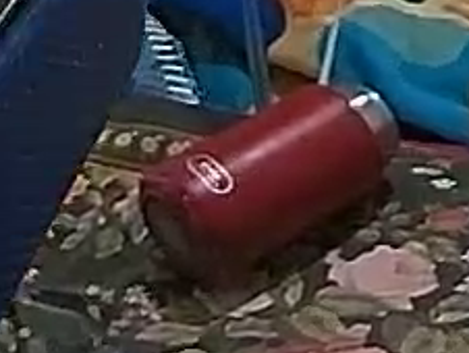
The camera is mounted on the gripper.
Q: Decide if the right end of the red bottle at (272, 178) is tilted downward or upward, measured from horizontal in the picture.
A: up
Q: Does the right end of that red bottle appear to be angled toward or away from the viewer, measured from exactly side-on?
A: away
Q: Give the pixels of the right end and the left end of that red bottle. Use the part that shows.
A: (392, 111) and (152, 242)
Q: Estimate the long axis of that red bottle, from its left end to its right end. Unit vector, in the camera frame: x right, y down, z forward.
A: x=0.78, y=-0.45, z=0.43
